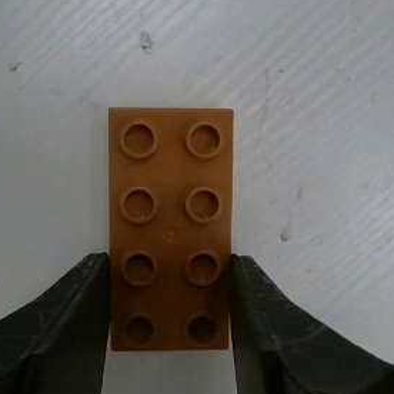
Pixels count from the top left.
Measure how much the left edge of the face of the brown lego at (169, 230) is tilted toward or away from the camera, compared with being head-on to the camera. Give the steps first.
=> Normal (right, down, forward): [0.06, 0.10, -0.99]
Result: 1 degree toward
